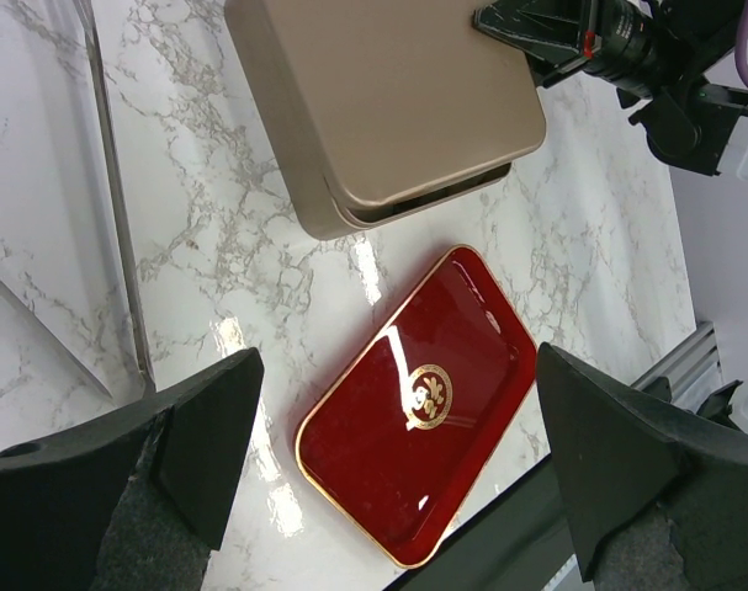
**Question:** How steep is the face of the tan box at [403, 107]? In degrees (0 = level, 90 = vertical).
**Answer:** 10°

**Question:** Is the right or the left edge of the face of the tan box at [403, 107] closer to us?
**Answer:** the left edge

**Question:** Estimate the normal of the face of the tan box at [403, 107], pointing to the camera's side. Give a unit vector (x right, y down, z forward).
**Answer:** x=0.41, y=-0.03, z=-0.91

